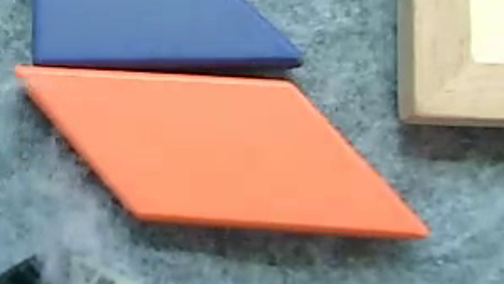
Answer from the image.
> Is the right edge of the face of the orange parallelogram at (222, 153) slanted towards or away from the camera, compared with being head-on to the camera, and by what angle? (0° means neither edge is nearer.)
6° away
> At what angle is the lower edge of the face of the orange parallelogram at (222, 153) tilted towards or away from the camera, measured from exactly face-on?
7° towards
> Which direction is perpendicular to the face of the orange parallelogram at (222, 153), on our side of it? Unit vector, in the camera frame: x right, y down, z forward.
x=0.14, y=-0.14, z=-0.98
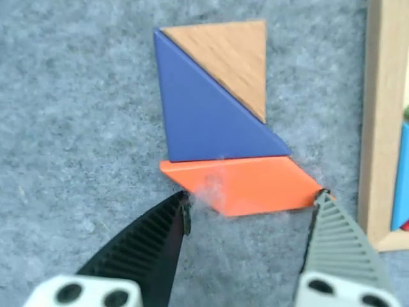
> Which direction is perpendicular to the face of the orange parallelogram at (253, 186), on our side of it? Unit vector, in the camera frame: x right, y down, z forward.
x=0.01, y=0.46, z=-0.89
